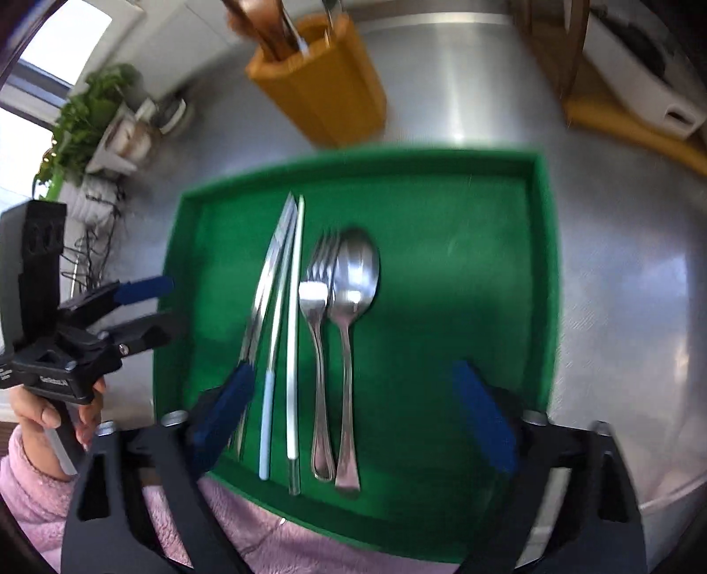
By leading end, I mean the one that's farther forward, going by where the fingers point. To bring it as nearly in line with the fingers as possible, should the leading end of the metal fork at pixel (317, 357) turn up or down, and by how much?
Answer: turn it 71° down
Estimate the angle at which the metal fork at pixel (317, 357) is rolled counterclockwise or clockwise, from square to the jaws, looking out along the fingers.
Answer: 2° counterclockwise
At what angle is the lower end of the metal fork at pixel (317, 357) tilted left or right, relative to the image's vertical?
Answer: 2° right
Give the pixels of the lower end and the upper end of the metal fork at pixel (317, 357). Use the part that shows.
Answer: (325, 481) and (315, 231)
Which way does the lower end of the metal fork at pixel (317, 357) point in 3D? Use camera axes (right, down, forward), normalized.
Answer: (0.03, 1.00, -0.09)
